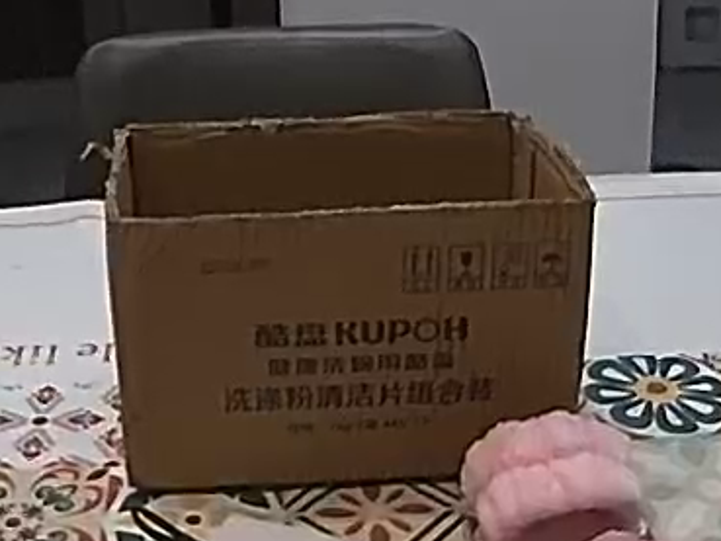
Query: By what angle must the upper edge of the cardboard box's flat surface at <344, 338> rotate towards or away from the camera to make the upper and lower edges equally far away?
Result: Turn it 29° away from the camera
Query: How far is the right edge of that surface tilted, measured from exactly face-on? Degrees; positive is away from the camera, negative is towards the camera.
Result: 6
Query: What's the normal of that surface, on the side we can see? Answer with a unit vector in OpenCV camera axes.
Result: x=0.11, y=0.43, z=-0.90
